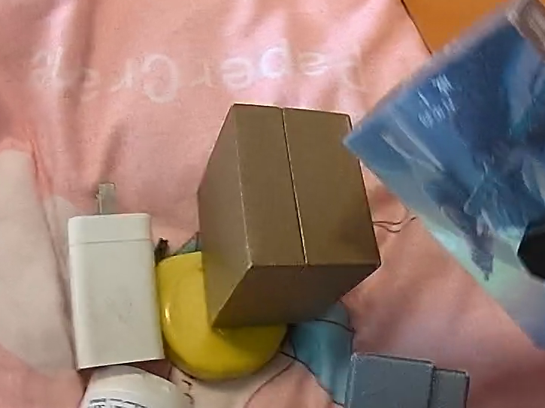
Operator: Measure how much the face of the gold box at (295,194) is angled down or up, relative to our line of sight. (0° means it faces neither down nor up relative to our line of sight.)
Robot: up by 33°
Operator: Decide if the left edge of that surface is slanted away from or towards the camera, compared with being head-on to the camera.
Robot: towards
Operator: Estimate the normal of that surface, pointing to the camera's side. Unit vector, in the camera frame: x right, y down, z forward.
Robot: [0.25, -0.51, -0.82]
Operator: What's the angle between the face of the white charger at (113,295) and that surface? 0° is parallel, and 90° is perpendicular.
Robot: 16°
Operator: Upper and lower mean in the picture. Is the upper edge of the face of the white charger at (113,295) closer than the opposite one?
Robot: no
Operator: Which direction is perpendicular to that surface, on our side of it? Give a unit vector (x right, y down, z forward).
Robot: [0.38, -0.28, -0.88]
